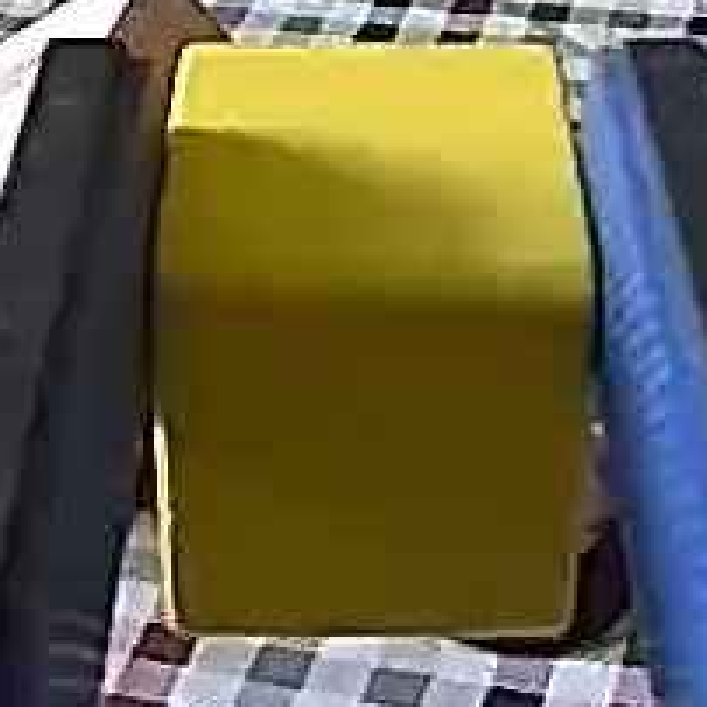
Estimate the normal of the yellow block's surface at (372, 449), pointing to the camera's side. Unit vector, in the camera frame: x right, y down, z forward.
(-0.09, 0.72, -0.69)
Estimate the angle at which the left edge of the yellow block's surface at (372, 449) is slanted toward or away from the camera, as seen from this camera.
Away from the camera by 7°
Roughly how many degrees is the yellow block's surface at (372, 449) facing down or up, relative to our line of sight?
Down by 49°
